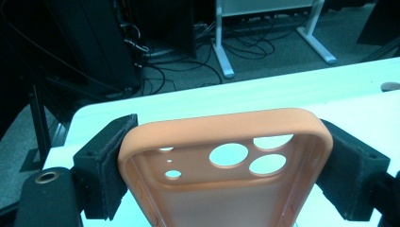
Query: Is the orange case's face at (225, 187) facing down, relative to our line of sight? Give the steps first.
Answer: Normal (right, down, forward): [0.03, 0.56, -0.82]
Result: Yes.
